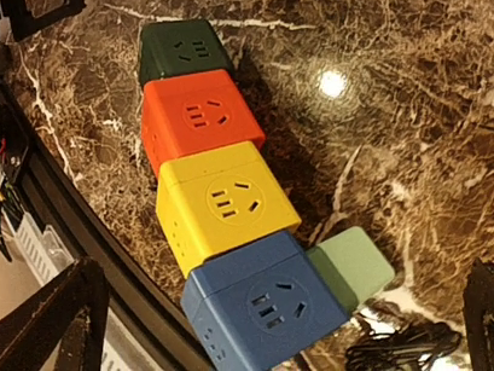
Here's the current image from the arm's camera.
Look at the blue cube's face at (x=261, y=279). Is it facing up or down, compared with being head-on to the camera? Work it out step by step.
Normal (right, down, forward): (0.22, -0.51, -0.83)
Result: up
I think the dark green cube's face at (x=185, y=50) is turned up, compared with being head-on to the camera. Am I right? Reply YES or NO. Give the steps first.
Normal (right, down, forward): (0.23, -0.47, -0.85)
Result: YES
